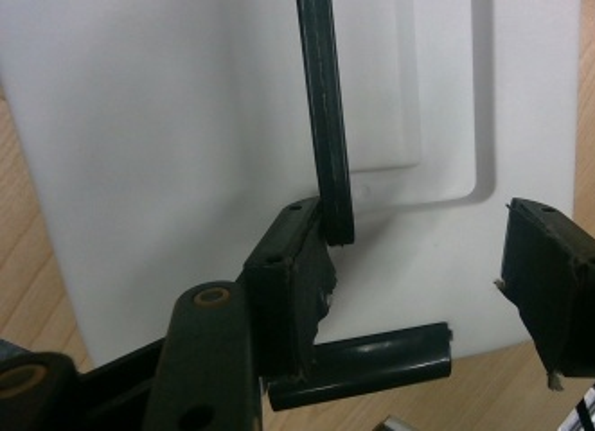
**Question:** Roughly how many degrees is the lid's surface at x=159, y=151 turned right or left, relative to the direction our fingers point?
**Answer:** right by 12°

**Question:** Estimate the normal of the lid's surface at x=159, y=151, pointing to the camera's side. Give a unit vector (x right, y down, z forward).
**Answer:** (0.00, 0.21, -0.98)

